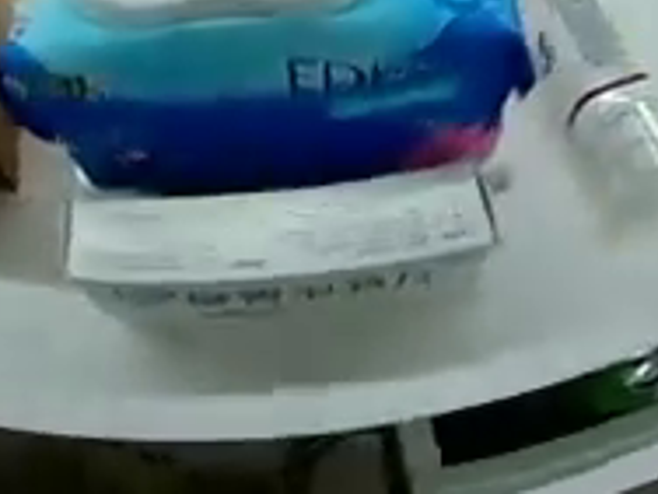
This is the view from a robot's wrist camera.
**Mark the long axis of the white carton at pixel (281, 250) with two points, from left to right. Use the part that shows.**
(66, 248) and (494, 220)

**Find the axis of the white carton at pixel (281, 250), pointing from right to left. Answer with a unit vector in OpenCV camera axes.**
x=-0.99, y=0.11, z=-0.03

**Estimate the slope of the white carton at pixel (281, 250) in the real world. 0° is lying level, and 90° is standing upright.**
3°

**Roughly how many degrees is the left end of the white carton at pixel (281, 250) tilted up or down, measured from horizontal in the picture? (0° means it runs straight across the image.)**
down by 4°

